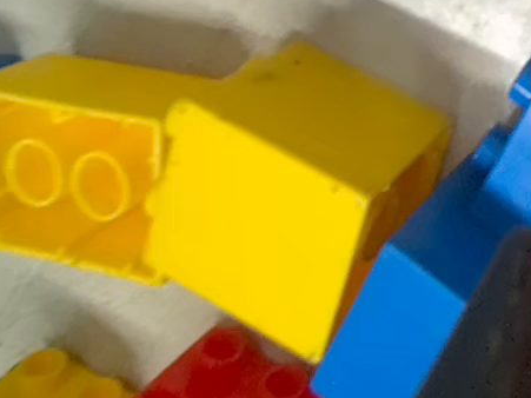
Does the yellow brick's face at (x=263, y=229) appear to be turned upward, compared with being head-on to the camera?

no

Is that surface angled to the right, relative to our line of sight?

no

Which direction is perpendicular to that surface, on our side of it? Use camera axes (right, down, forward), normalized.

x=-0.58, y=0.41, z=-0.70

